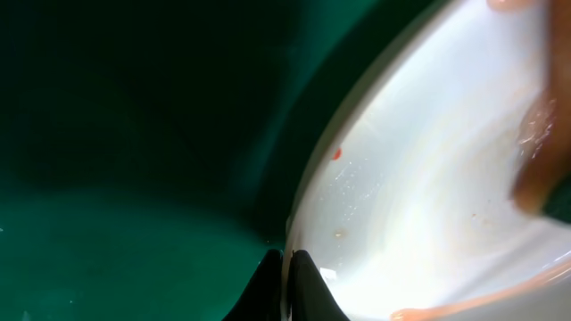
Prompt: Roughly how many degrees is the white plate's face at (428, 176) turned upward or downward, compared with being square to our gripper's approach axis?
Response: 0°.

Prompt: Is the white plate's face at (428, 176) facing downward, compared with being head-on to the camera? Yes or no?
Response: Yes.

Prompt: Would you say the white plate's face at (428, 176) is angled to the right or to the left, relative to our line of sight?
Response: Right.

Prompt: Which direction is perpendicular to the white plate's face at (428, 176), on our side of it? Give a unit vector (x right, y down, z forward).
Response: x=0.24, y=0.43, z=-0.87

